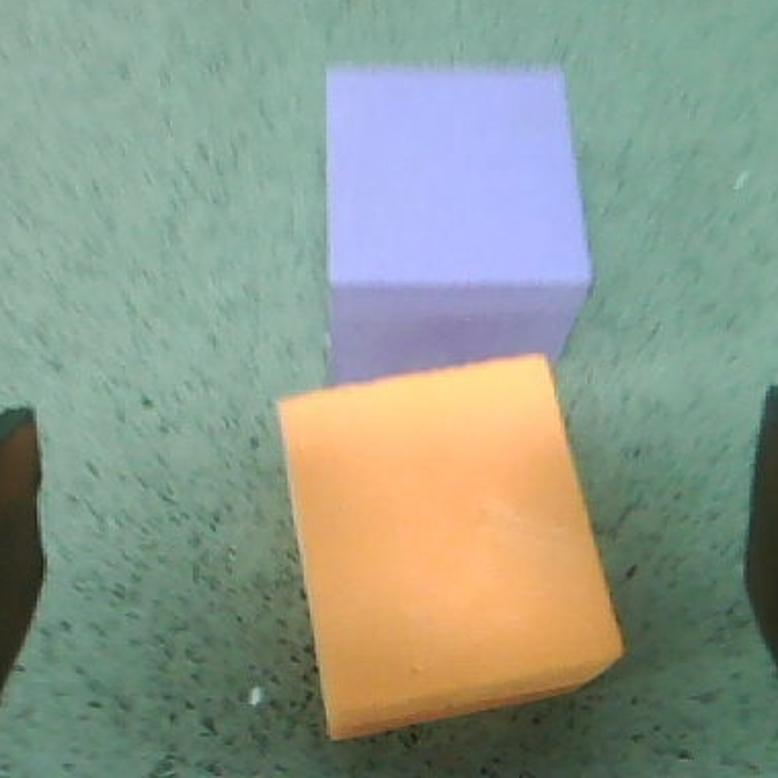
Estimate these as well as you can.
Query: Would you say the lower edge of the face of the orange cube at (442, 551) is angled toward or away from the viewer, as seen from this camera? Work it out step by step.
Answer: Normal (right, down, forward): [0.03, -0.38, -0.93]
Result: Toward.
